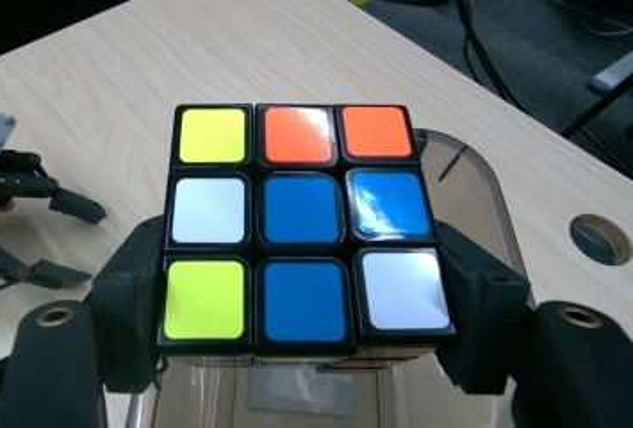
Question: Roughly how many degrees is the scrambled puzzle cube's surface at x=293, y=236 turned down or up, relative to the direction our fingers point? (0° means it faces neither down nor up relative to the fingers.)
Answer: up by 43 degrees

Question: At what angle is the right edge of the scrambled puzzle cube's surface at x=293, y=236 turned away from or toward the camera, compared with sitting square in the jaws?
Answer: 0 degrees

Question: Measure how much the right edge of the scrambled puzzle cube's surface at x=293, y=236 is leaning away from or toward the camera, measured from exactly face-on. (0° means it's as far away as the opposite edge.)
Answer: away by 6 degrees

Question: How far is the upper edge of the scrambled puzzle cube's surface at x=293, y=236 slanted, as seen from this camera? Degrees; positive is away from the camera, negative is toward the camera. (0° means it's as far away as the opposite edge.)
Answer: 22

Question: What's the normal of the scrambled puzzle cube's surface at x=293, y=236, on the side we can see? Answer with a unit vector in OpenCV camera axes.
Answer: (0.15, -0.42, -0.89)

